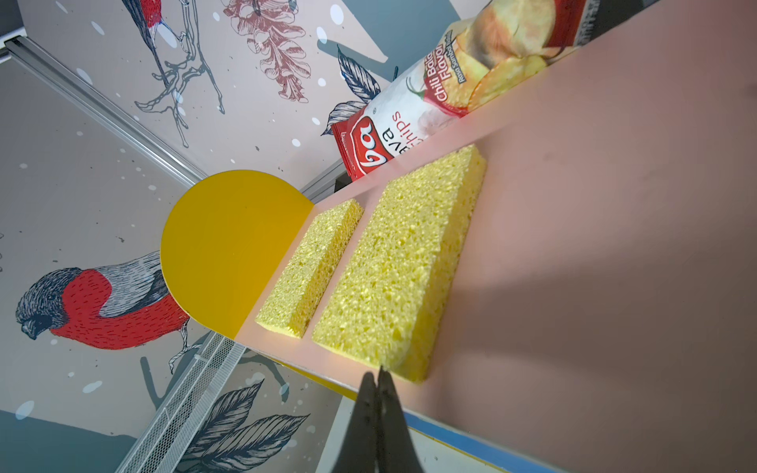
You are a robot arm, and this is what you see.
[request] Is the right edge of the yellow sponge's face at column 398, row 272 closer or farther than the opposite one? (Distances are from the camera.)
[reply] Closer
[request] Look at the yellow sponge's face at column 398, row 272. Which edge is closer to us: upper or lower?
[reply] Lower
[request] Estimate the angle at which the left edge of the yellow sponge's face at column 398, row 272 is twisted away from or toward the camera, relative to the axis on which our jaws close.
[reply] 42 deg away
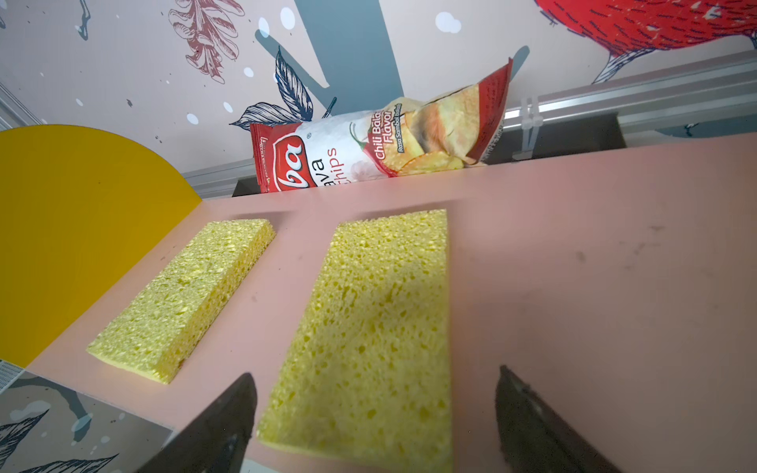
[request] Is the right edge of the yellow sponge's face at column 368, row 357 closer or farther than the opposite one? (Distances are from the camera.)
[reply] Closer
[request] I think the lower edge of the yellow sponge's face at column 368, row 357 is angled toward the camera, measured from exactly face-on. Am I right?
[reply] Yes
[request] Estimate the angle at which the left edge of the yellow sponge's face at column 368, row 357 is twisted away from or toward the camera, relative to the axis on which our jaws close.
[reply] 17 deg away
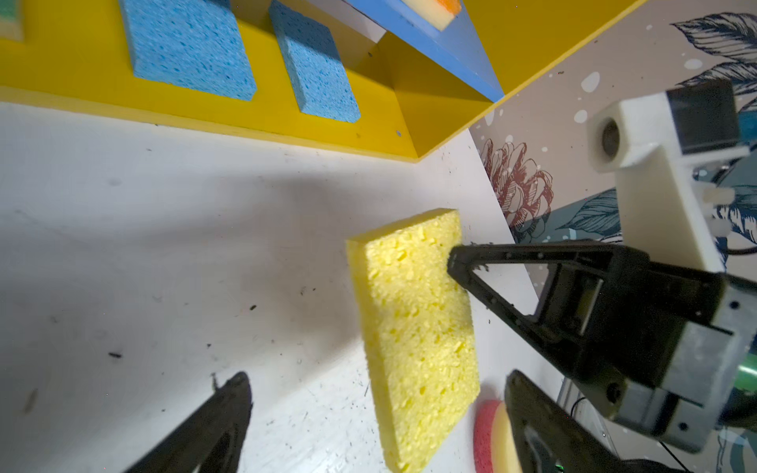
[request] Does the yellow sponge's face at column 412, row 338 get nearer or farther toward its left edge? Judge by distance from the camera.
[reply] Nearer
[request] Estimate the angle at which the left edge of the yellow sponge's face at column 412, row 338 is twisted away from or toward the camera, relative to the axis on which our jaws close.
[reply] 36 deg toward
